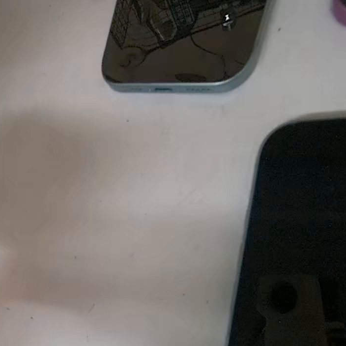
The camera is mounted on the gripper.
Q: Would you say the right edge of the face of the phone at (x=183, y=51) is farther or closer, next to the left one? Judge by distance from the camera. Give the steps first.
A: Normal (right, down, forward): [-0.28, -0.32, -0.91]
Result: closer
